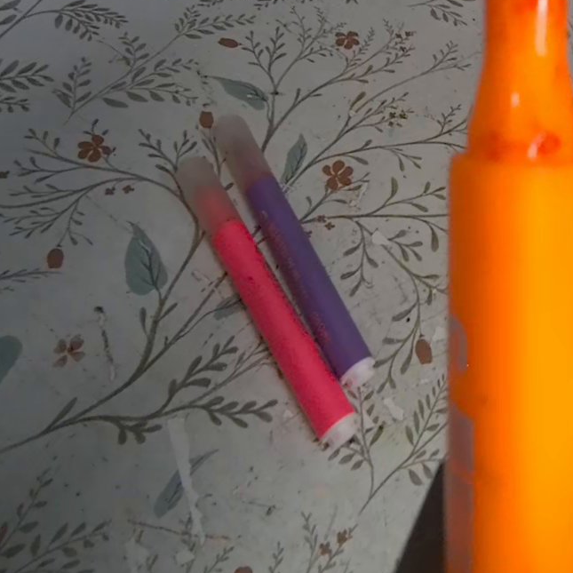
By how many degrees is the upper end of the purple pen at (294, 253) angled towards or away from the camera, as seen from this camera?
Away by 25°

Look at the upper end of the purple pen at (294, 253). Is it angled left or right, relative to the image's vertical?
Left

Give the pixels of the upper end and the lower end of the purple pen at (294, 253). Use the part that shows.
(223, 118) and (363, 386)

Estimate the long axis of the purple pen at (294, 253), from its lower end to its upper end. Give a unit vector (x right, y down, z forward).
x=-0.44, y=-0.82, z=0.38

